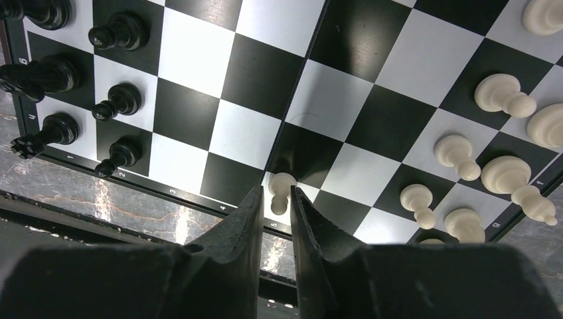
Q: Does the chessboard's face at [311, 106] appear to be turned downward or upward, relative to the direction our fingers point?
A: Upward.
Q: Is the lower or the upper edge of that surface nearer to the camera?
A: The upper edge.
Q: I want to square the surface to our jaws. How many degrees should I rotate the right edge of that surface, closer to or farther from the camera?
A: Turn it 7 degrees farther from the camera.
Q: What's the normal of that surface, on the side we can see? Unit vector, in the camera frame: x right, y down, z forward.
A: x=-0.11, y=0.51, z=-0.85
